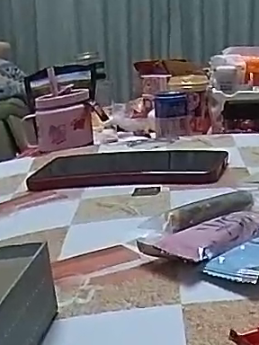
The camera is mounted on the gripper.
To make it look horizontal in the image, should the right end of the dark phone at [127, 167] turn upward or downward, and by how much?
Turn it down by 2°.
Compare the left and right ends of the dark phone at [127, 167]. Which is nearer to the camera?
Right.
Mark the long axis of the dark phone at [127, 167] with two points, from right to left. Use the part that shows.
[227, 167] and [27, 175]
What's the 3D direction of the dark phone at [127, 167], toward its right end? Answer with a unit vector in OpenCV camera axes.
x=0.95, y=0.00, z=-0.32
